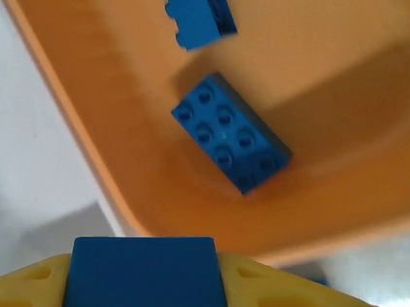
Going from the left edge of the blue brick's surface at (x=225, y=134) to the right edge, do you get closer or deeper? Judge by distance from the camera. Closer.
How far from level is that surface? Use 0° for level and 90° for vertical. 4°.
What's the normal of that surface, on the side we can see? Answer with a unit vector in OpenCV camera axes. x=-0.26, y=0.25, z=-0.93
